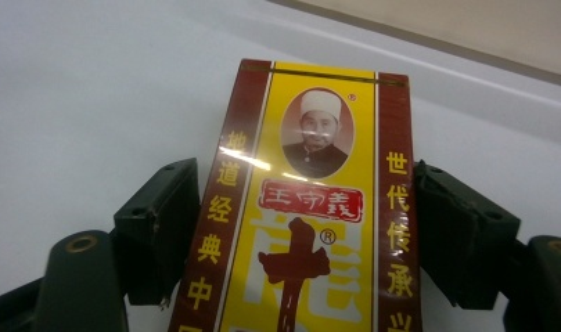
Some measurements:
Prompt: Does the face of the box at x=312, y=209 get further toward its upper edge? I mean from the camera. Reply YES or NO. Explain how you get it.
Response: Normal (right, down, forward): (0.02, -0.44, -0.90)
Result: YES

